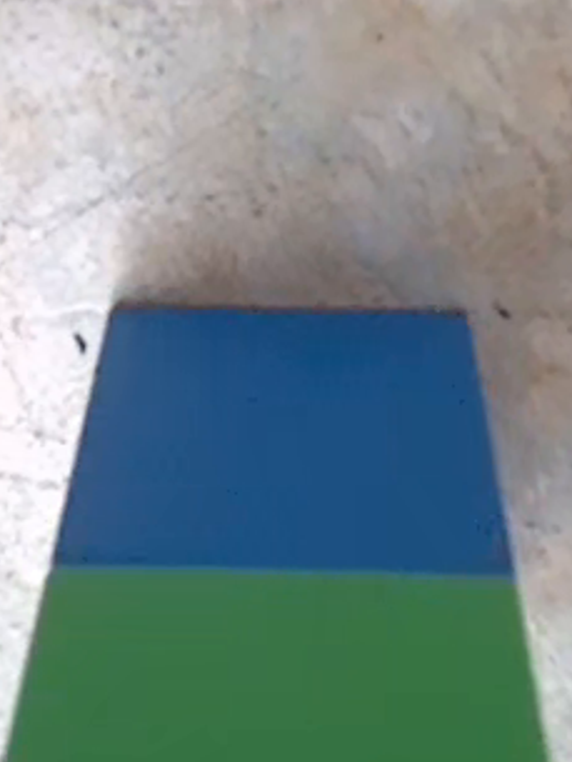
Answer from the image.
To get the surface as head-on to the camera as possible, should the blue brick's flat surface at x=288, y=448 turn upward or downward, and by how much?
Turn it downward by 59 degrees.
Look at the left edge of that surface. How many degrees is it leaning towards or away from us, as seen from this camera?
Towards us by 1 degree.
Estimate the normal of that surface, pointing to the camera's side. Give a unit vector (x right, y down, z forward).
(0.01, -0.87, -0.49)
